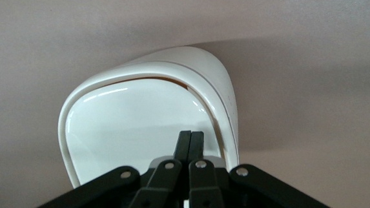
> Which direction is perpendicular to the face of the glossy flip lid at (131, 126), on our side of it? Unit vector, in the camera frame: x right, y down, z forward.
[-0.23, 0.36, -0.91]
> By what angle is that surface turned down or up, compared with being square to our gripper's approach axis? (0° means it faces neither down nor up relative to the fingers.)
Down by 2 degrees.
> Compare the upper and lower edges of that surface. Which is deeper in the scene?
Lower.
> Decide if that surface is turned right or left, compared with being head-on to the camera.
Left.
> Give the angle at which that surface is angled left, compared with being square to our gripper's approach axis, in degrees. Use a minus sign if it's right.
8
